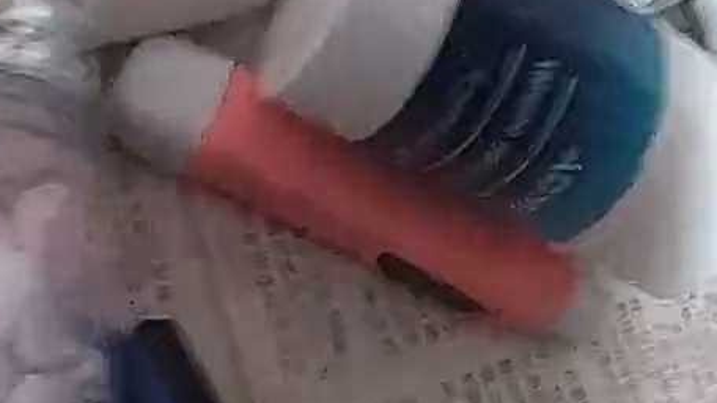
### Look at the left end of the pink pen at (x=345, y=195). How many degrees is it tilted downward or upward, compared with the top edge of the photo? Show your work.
Ends: left (x=116, y=81); right (x=567, y=313)
Result: 27 degrees upward

